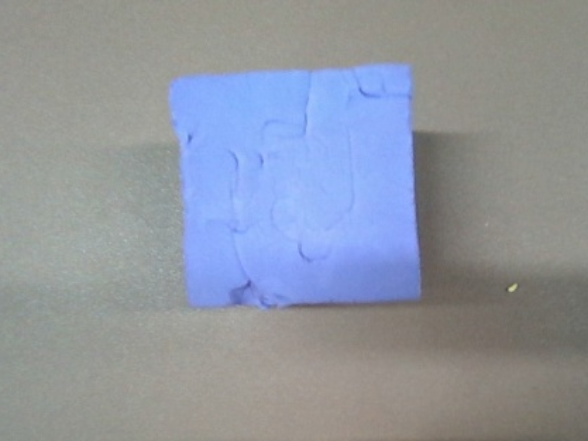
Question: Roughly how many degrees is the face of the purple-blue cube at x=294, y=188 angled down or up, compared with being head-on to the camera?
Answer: Up by 9 degrees.

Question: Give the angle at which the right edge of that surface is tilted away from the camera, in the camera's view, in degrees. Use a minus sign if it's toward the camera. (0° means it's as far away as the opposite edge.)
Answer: -8

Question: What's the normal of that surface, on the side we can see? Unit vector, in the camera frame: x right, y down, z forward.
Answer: (-0.14, -0.10, -0.99)

